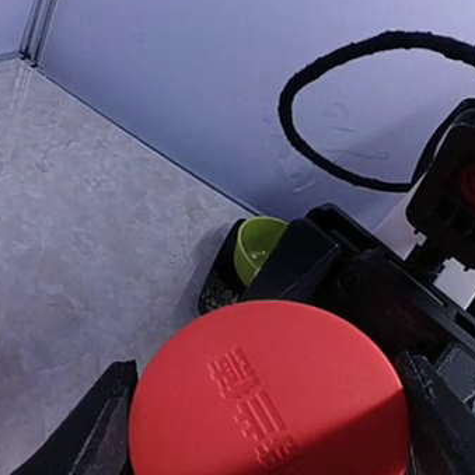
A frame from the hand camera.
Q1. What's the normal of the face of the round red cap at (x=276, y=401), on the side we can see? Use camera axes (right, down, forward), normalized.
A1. (-0.06, -0.34, -0.94)

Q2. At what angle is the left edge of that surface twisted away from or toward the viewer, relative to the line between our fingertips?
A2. 0°

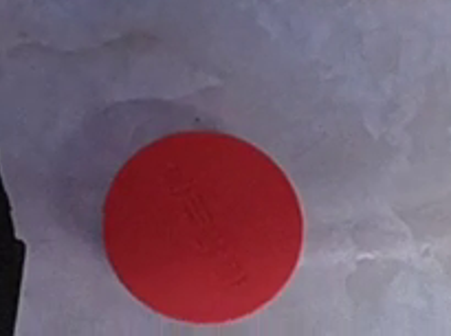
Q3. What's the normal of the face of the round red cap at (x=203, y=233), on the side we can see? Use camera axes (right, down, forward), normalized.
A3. (0.10, -0.09, -0.99)

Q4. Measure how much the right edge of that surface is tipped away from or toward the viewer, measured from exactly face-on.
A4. 4° away

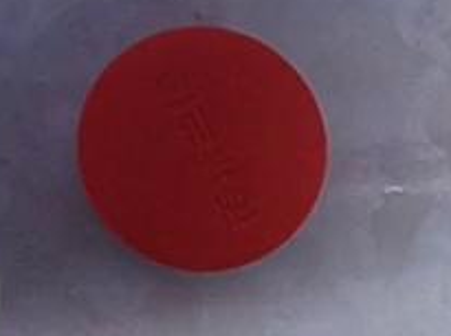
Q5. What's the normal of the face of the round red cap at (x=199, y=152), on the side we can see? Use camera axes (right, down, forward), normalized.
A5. (0.13, 0.00, -0.99)

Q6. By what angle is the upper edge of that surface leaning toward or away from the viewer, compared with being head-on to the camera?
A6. 1° away

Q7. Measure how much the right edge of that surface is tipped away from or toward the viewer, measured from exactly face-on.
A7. 6° away

